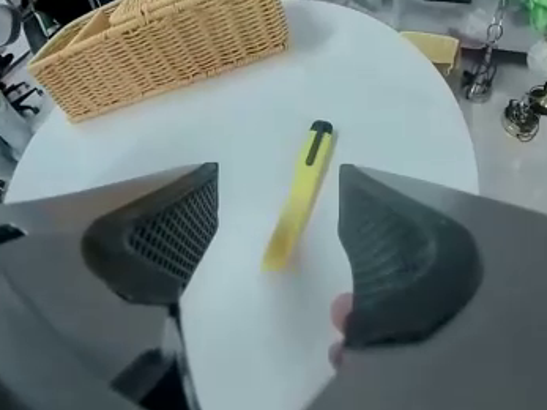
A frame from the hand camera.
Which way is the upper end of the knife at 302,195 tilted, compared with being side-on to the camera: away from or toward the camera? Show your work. Ends: upper 327,121; lower 272,273
Axis, lower to upper (right, down, forward): x=0.38, y=-0.92, z=0.08
Result: Away from the camera.
